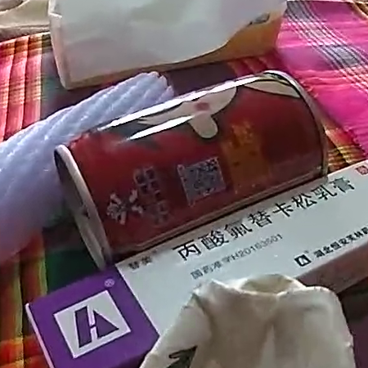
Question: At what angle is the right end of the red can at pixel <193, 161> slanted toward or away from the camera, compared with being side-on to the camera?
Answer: Away by 21 degrees

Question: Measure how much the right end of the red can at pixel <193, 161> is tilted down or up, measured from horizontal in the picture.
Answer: Up by 24 degrees

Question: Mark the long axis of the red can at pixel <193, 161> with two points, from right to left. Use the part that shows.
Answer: <316, 111> and <73, 217>

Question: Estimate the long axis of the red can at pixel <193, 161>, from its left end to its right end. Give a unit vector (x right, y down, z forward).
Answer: (0.87, -0.39, 0.31)

